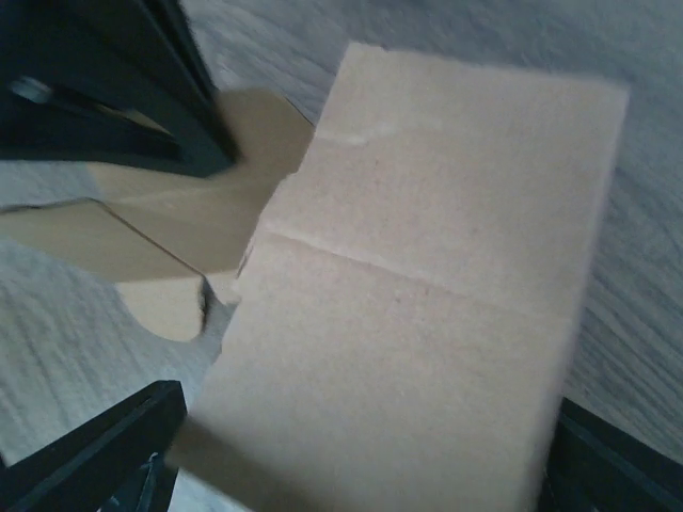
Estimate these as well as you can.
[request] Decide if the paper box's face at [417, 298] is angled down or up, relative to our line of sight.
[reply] up
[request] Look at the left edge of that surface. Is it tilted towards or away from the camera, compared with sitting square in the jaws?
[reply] away
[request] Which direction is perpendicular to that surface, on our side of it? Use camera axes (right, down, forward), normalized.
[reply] [-0.17, -0.25, -0.95]
